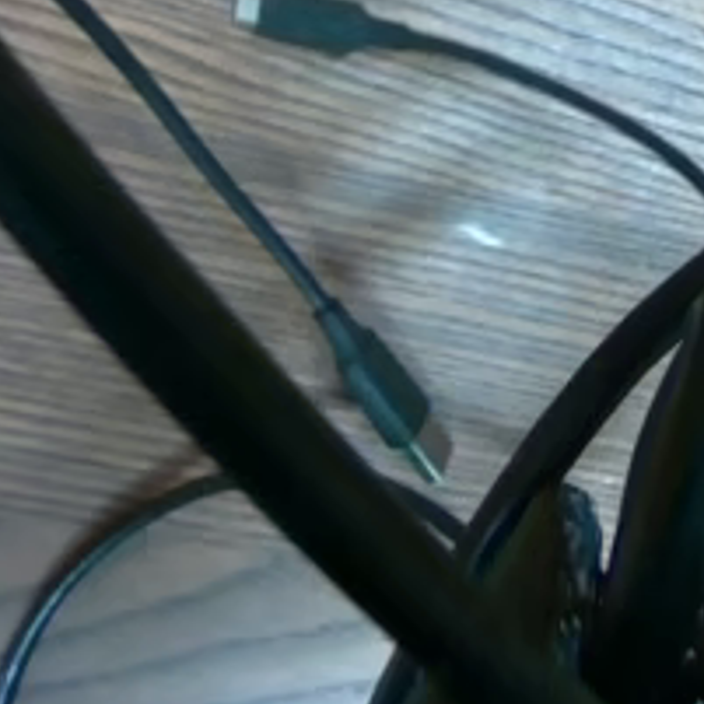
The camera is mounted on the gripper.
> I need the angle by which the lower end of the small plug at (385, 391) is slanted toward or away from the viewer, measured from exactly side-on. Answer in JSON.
{"direction": "away", "degrees": 12}
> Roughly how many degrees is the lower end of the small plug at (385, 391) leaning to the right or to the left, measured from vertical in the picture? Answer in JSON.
{"direction": "right", "degrees": 36}
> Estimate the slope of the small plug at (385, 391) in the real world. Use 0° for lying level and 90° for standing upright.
2 deg
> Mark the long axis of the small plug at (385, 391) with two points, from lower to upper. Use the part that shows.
(446, 476) and (325, 307)
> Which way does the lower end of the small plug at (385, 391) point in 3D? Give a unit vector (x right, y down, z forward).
x=0.57, y=0.80, z=0.16
